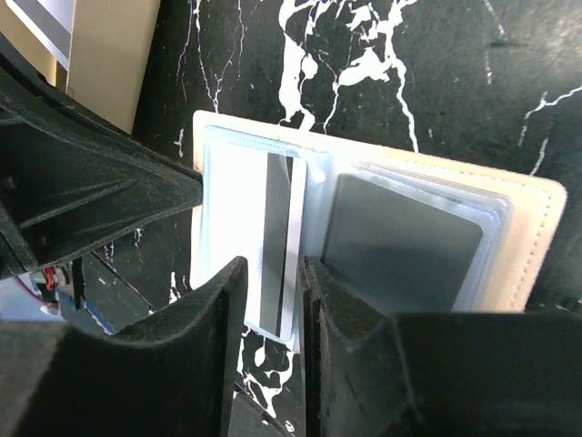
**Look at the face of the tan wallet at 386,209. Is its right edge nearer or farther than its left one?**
nearer

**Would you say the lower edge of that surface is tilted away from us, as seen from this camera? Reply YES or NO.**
YES

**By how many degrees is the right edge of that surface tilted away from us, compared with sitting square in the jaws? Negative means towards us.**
-37

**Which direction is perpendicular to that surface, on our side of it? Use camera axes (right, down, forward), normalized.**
(-0.59, 0.20, -0.78)

